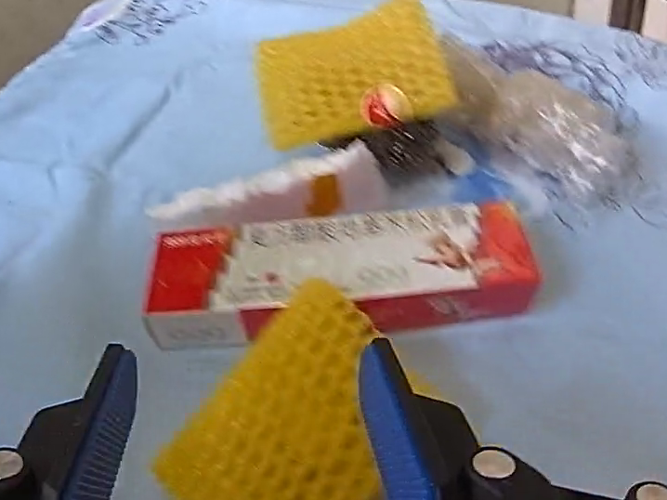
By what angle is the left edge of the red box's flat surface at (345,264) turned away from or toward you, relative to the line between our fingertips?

10 degrees away

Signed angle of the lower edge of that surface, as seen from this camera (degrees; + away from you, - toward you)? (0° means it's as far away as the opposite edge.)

-40

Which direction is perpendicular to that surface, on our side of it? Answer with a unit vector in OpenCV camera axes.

x=-0.06, y=-0.66, z=-0.75

